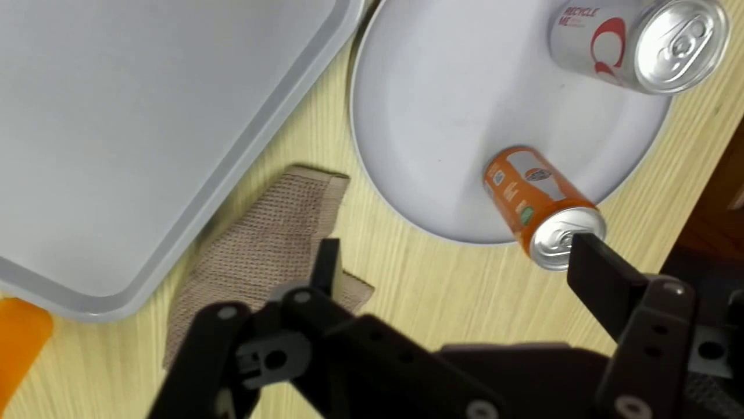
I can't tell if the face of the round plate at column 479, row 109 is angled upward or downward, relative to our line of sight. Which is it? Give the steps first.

Normal (right, down, forward): (0.09, 0.47, -0.88)
Result: downward

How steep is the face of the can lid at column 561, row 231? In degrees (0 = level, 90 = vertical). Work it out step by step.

Normal (right, down, forward): (0.08, 0.47, -0.88)
Up: (0.08, 0.49, -0.87)
Result: 1°

